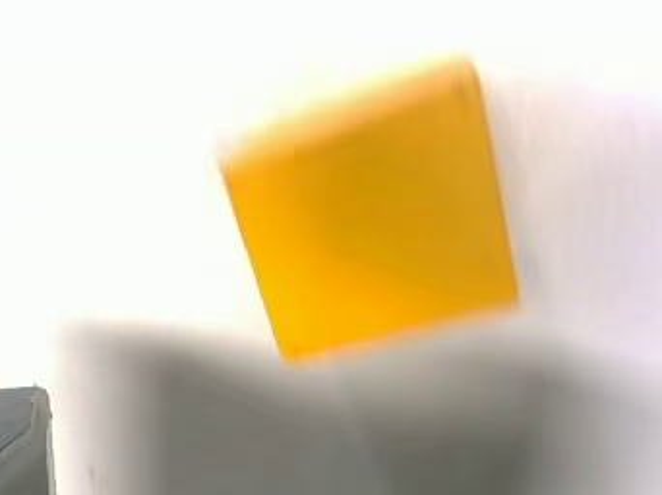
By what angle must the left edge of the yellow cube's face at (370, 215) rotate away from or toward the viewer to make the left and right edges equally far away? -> 0 deg
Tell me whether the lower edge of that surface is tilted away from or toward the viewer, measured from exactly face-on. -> Away from the viewer
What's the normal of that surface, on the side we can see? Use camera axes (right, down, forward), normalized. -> x=-0.04, y=0.24, z=-0.97
